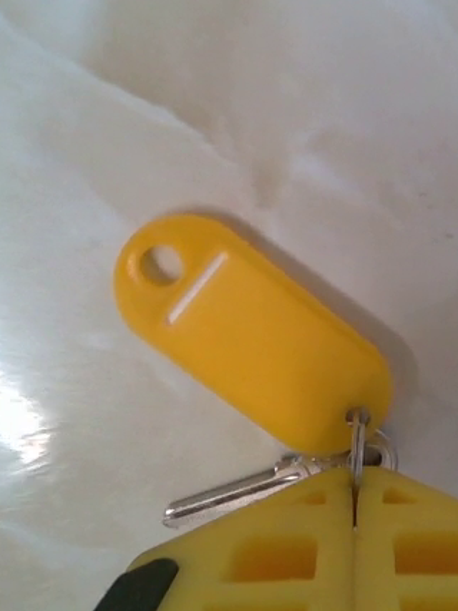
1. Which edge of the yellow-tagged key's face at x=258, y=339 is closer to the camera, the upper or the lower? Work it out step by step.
Normal (right, down, forward): x=-0.09, y=0.27, z=-0.96
Result: upper
